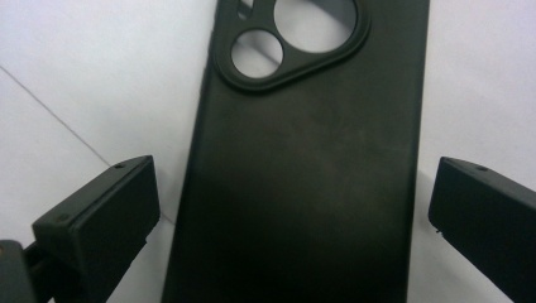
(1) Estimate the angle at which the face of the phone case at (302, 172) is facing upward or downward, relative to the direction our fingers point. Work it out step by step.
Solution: Normal (right, down, forward): x=0.00, y=-0.09, z=-1.00
Fingers: x=-0.01, y=-0.31, z=0.95
Result: 23 deg upward
